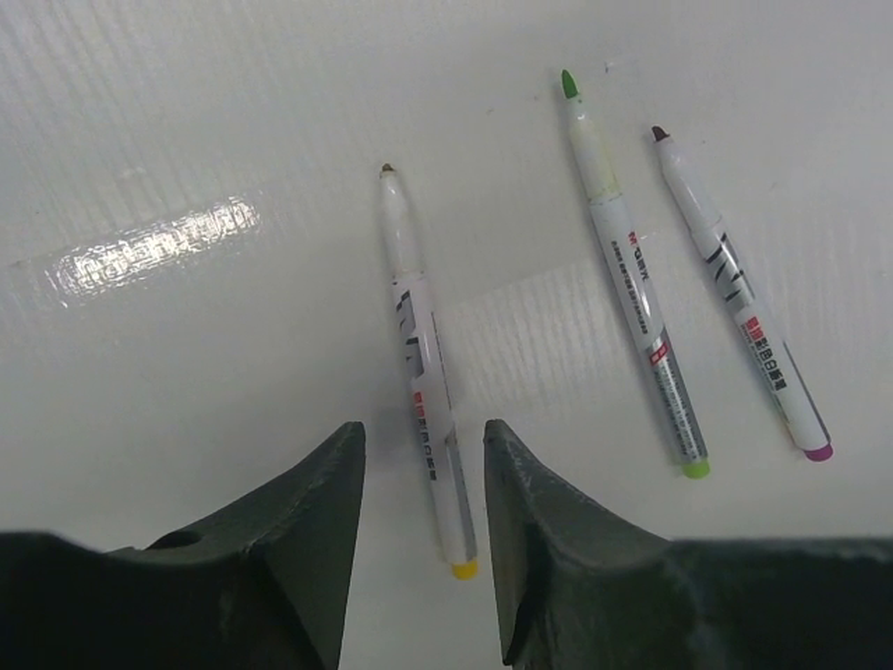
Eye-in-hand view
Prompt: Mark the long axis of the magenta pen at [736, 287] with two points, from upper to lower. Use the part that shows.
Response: [654, 127] and [823, 461]

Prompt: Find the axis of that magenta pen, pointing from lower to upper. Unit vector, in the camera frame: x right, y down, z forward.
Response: [-0.56, -0.78, -0.27]

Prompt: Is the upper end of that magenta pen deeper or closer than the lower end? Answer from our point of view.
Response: closer

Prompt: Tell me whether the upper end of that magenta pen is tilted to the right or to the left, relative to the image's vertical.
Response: left

